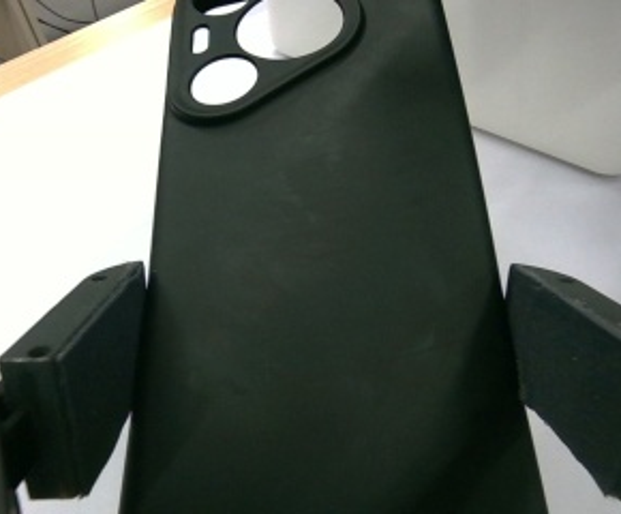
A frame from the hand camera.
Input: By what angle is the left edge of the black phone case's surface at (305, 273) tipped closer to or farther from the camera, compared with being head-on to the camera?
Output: 1° closer
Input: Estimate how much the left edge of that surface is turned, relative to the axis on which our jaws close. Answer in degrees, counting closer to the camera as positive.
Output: -1
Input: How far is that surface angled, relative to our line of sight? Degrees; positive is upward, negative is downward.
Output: 18
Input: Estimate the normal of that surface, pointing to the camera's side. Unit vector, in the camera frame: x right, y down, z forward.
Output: (0.02, -0.34, -0.94)
